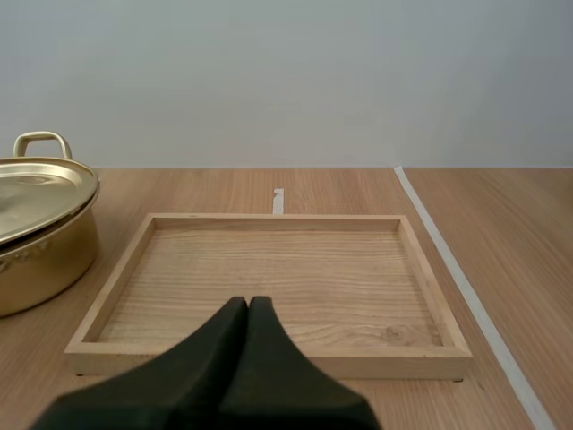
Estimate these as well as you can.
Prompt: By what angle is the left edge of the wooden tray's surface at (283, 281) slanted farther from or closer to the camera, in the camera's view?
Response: 1 deg farther

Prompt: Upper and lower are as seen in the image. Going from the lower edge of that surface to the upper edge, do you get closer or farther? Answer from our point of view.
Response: farther

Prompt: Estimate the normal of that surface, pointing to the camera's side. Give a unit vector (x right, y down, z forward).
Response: [-0.01, -0.82, -0.57]

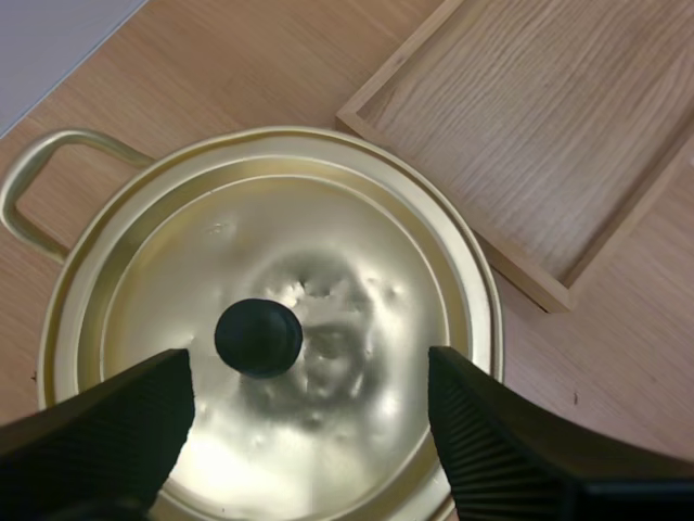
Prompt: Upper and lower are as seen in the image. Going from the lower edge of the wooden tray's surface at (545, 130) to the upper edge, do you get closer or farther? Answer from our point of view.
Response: farther

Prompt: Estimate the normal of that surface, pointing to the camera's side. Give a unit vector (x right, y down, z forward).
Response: [0.00, -0.14, -0.99]

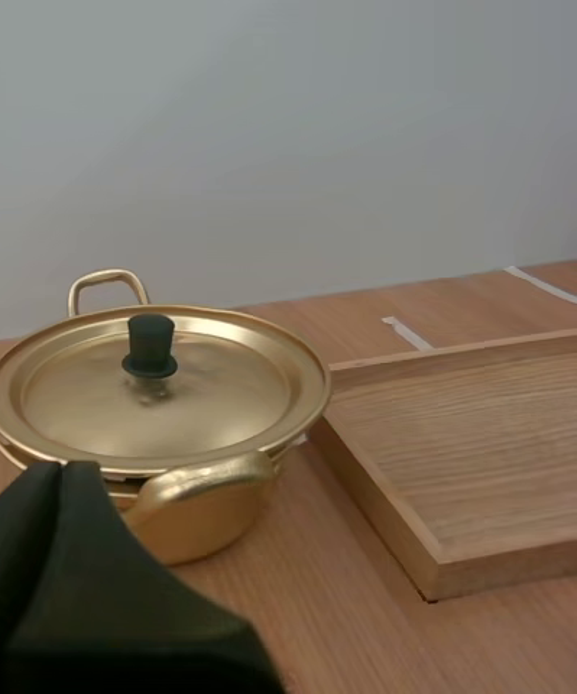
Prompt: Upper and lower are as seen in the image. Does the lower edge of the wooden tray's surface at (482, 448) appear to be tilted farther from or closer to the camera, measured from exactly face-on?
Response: closer

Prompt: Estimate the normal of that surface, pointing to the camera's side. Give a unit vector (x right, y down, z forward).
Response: [0.07, -0.86, -0.50]

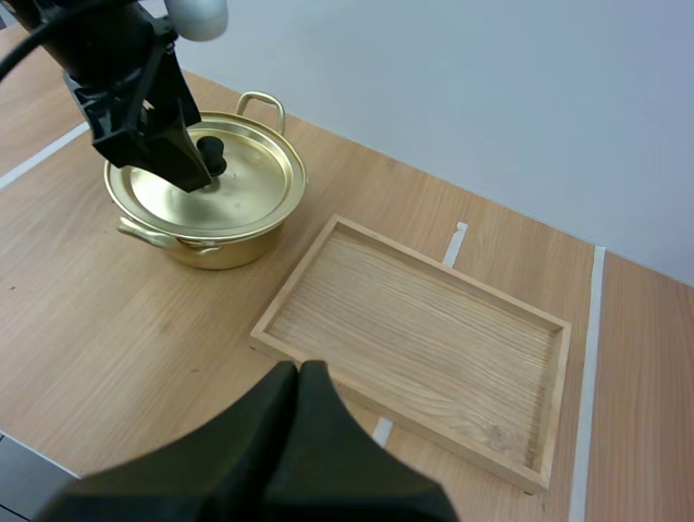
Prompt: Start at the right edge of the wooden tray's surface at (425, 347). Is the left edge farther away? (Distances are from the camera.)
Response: nope

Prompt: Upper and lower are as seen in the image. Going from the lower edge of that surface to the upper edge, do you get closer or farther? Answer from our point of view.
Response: farther

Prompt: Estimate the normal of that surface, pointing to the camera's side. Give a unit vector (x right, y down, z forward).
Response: [0.15, -0.57, -0.81]

